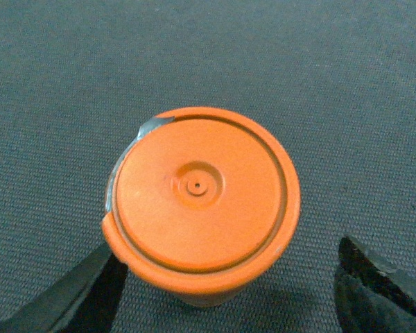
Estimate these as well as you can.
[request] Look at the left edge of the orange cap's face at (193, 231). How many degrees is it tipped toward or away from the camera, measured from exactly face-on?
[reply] Away by 4 deg.
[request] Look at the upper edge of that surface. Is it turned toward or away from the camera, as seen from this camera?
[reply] Away.
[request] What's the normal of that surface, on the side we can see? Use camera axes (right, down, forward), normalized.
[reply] [-0.02, -0.42, -0.91]
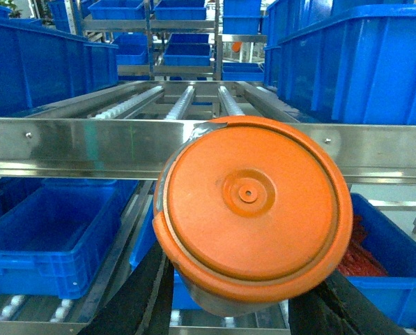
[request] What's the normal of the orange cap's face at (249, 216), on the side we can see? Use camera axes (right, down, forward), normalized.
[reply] [0.02, -0.23, -0.97]
